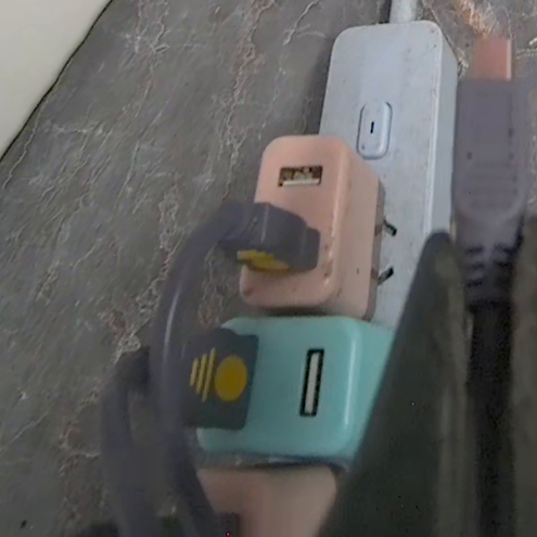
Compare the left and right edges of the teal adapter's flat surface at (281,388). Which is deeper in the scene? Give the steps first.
Normal (right, down, forward): (-0.31, -0.19, -0.93)
Result: left
